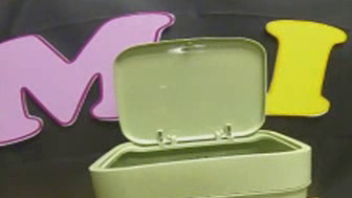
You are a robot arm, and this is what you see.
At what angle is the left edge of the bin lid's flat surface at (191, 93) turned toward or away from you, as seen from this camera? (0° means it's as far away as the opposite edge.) 5° toward me
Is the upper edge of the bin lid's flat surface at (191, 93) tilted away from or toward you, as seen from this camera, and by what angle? 6° toward me
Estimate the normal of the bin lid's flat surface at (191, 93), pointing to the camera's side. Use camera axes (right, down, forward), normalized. (0.04, 0.13, -0.99)
